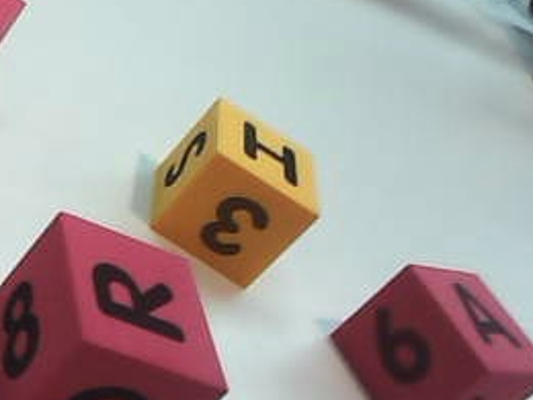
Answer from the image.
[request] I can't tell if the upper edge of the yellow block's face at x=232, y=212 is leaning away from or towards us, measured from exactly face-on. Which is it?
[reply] Towards us.
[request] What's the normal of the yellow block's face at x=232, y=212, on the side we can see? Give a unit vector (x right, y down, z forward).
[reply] (0.01, 0.53, -0.85)
